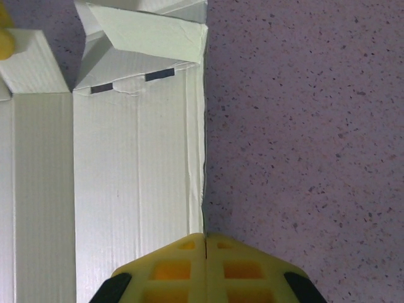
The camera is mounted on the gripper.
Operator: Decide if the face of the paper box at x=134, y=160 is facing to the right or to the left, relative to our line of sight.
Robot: To the left
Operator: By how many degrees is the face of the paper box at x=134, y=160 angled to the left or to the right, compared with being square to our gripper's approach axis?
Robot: 24° to the left
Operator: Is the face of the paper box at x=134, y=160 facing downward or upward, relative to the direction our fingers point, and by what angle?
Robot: 30° upward
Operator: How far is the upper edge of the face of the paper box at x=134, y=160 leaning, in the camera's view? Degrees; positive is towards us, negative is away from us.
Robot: -3
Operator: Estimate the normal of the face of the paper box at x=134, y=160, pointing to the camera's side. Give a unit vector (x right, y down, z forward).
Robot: (-0.37, -0.07, -0.93)
